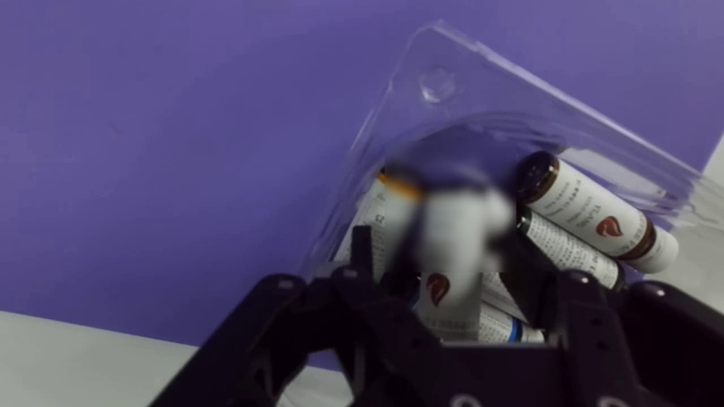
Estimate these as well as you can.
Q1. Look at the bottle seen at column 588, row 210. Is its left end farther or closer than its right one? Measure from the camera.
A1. Closer

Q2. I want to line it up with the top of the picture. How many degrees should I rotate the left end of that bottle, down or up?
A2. Turn it down by 33°

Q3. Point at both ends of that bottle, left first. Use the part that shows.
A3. column 518, row 164 and column 670, row 264

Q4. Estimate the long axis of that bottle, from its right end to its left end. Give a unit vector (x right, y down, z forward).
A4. (-0.85, -0.53, -0.09)

